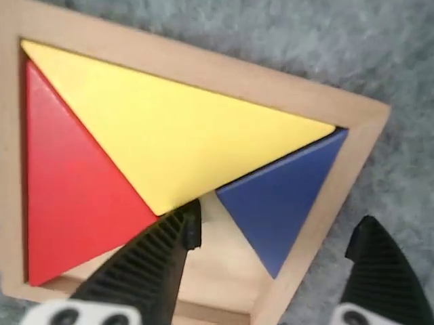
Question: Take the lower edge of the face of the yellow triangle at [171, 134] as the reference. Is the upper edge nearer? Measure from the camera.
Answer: yep

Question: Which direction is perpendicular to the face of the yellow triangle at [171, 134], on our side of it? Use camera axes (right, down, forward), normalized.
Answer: [-0.04, 0.44, -0.90]

